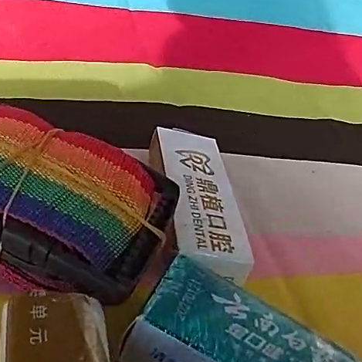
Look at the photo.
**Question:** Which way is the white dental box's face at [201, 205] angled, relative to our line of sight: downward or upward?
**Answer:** Up

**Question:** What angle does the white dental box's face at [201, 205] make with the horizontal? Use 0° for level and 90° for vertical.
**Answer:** 1 deg

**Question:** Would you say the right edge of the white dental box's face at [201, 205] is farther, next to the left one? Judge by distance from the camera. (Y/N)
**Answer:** Y

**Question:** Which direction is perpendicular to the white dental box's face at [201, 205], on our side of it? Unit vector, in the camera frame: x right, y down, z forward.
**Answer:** (0.32, -0.76, -0.56)

